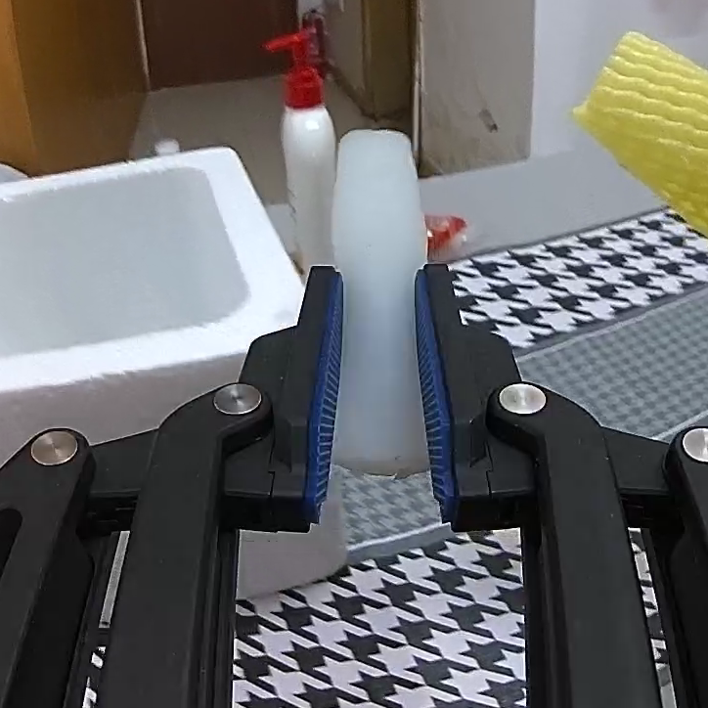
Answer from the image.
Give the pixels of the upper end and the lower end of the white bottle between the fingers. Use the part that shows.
(x=375, y=131) and (x=380, y=477)
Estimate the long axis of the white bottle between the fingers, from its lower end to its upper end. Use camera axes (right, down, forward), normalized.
(0.01, -0.93, 0.36)
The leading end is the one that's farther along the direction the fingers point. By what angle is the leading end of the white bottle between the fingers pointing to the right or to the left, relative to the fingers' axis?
0 degrees
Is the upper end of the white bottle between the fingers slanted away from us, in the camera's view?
yep
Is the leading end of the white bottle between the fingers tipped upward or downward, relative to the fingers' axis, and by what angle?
32 degrees up
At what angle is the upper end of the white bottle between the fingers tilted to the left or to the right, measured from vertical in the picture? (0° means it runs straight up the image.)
1 degree left
